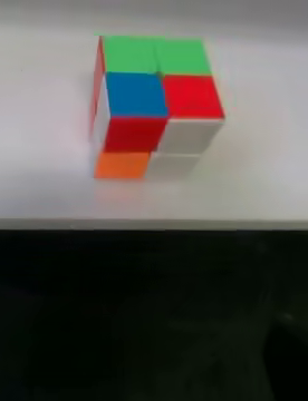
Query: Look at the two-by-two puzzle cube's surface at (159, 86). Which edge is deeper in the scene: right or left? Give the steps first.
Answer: Normal (right, down, forward): (0.28, -0.45, -0.85)
Result: right
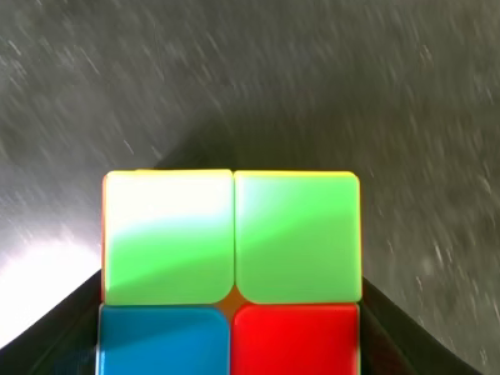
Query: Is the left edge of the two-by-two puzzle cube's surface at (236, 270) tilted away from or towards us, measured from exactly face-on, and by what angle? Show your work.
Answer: Normal (right, down, forward): (0.09, -0.03, -1.00)
Result: towards by 3°
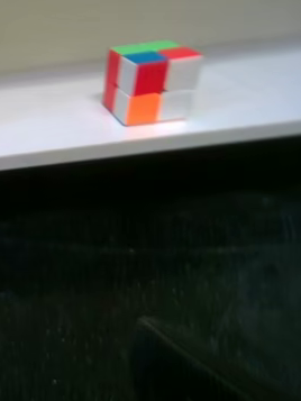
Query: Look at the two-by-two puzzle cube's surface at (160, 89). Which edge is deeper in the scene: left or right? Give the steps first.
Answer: Normal (right, down, forward): (0.44, 0.59, -0.68)
Result: right
